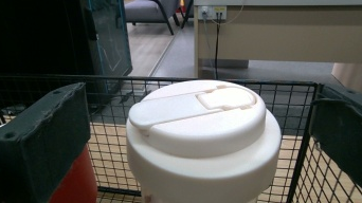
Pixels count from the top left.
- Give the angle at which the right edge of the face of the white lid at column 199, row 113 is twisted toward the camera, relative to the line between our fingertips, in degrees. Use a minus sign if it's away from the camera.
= 2
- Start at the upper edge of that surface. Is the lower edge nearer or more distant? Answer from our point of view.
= Nearer.
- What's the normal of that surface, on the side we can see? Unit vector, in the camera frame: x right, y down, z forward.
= [-0.03, -0.85, -0.52]
